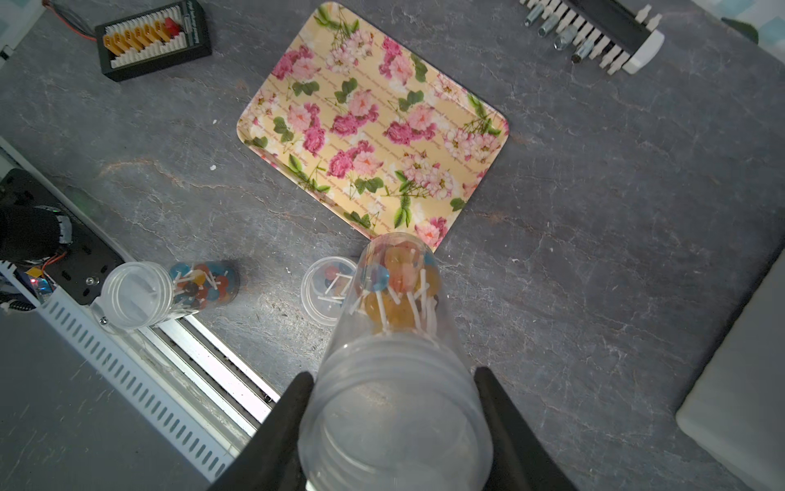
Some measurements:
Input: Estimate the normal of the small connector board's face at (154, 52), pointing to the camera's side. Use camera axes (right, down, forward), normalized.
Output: [-0.01, -0.05, -1.00]
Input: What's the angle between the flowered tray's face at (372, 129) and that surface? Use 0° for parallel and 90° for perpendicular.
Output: 1 degree
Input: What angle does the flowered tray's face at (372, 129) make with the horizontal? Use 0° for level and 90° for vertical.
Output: 0 degrees
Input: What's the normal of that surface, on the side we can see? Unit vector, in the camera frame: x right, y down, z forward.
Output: [-0.02, -0.06, -1.00]
